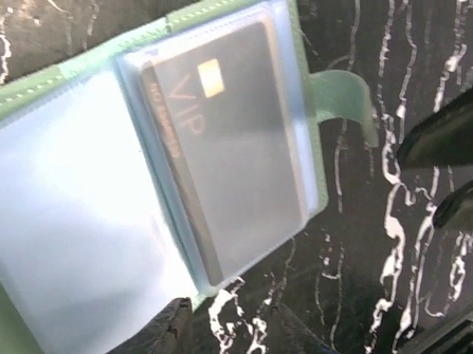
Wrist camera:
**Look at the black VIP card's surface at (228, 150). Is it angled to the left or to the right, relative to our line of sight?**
Right.

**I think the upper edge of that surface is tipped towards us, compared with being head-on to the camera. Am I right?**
Yes.

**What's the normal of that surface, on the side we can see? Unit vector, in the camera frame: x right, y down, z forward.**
[0.64, 0.17, -0.75]

